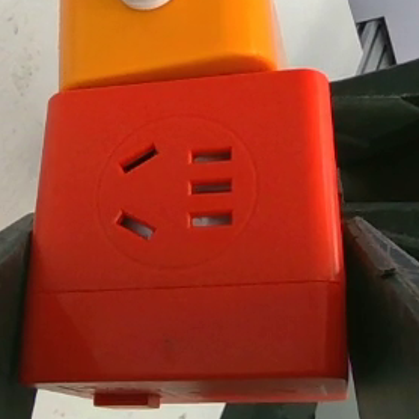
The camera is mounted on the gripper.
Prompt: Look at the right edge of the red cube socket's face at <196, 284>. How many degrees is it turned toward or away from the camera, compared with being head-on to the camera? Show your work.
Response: Normal (right, down, forward): [-0.12, -0.28, -0.95]
Result: 8° toward

